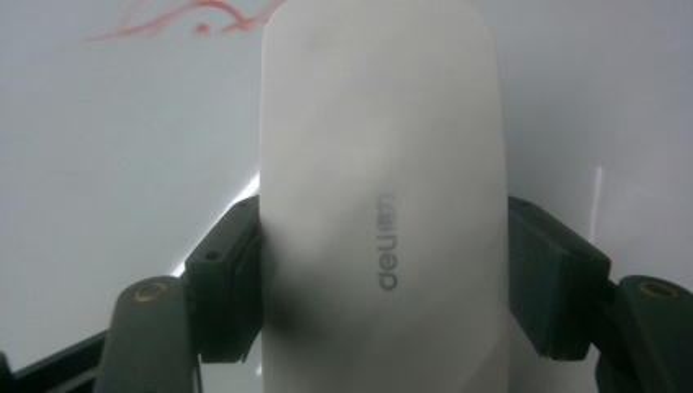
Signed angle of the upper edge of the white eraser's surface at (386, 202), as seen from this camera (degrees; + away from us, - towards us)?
3
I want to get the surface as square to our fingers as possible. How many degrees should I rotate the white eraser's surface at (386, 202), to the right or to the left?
turn it left by 1 degree
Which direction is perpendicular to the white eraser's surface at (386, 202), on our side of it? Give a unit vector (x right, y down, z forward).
(0.02, -0.07, -1.00)
